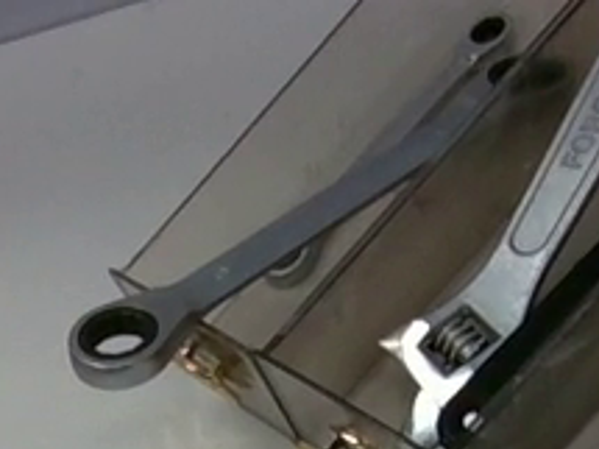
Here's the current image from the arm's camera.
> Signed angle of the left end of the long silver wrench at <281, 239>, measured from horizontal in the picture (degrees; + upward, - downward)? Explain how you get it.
Ends: left <77, 375>; right <519, 80>
Result: -34
